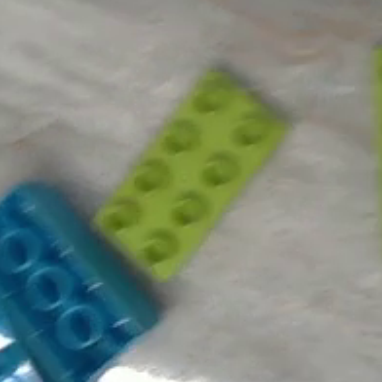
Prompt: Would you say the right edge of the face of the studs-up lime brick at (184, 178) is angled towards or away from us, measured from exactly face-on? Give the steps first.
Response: Normal (right, down, forward): x=-0.30, y=0.07, z=-0.95
Result: Towards

